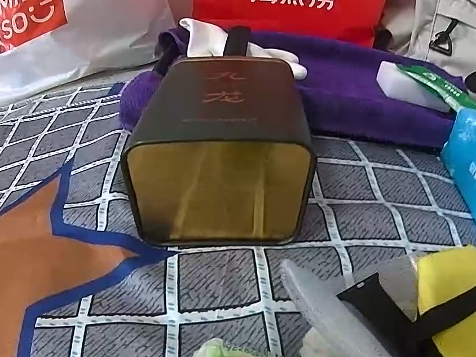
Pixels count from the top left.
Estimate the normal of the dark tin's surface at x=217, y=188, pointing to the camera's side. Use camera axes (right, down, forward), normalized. (-0.01, 0.61, -0.79)
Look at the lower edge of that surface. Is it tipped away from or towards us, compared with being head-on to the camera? away from us
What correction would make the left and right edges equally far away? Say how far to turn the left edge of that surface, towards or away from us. turn it 4 degrees towards us
